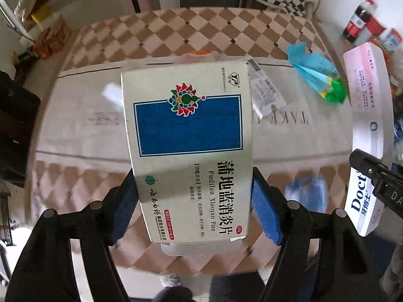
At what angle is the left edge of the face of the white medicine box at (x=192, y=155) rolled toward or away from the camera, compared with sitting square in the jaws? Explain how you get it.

Normal (right, down, forward): x=0.05, y=0.27, z=-0.96
Line between the fingertips: x=1.00, y=0.00, z=0.05
Result: 0 degrees

